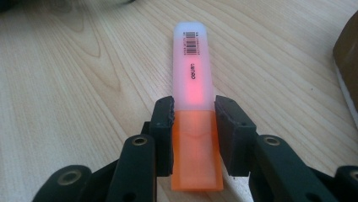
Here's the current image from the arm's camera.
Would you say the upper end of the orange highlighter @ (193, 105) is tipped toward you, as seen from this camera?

No

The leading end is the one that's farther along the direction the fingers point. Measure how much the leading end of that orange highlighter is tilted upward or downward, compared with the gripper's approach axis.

43° up

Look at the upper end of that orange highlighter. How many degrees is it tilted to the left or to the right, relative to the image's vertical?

3° left

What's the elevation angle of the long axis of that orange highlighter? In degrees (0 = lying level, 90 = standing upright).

1°

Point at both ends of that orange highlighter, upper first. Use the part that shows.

(188, 21) and (198, 190)

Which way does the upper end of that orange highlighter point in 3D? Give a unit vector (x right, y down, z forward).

x=-0.01, y=-0.87, z=0.49

